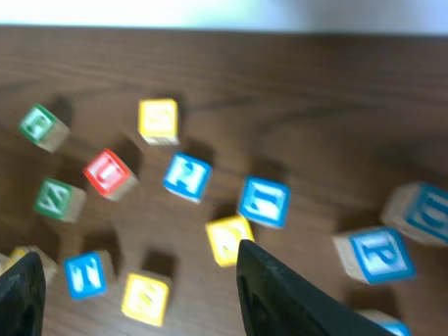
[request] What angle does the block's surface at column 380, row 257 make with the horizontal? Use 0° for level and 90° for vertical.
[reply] 2°.
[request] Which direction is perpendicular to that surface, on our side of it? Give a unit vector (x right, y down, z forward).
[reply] [0.02, -0.21, -0.98]
